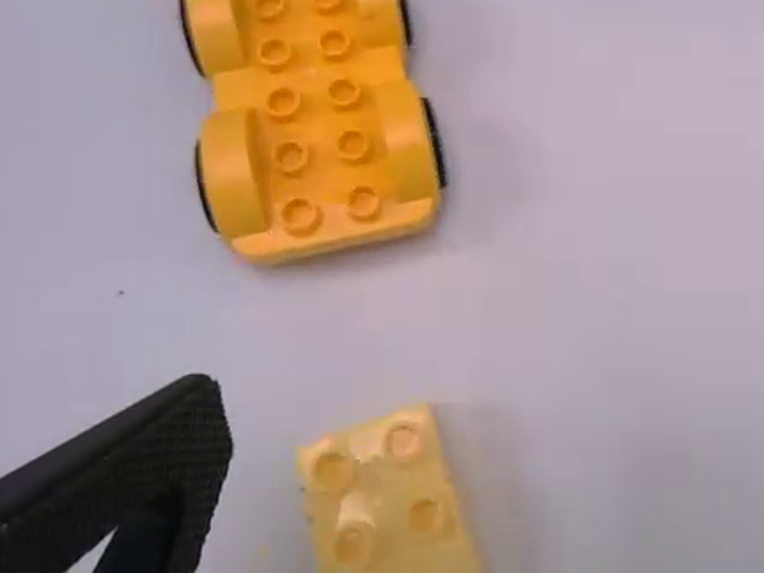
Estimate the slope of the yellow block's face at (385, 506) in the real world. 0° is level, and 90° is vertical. 5 degrees.
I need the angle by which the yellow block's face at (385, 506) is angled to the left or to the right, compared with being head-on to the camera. 1 degree right.
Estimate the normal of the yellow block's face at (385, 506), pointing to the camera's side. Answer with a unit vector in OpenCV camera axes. x=0.00, y=-0.27, z=-0.96
